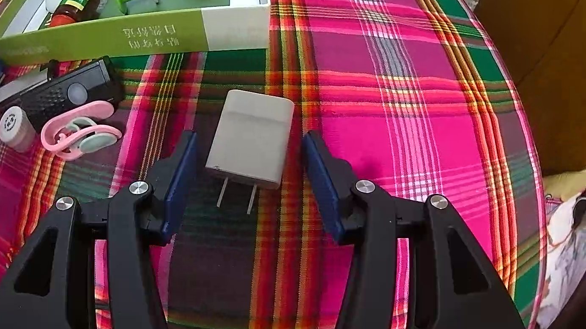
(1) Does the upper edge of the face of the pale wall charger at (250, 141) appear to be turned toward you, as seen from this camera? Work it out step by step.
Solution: Normal (right, down, forward): [0.14, -0.22, -0.96]
Result: No.
